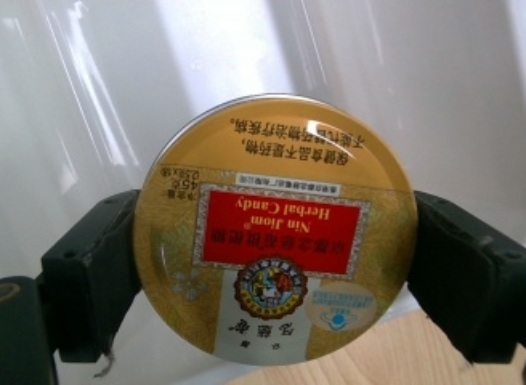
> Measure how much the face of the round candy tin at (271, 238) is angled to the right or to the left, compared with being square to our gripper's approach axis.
Right by 1 deg.
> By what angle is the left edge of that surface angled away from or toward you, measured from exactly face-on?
Toward by 6 deg.
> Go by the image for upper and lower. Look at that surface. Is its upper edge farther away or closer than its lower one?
Closer.
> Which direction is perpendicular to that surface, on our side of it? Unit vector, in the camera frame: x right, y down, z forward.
x=0.08, y=0.23, z=-0.97
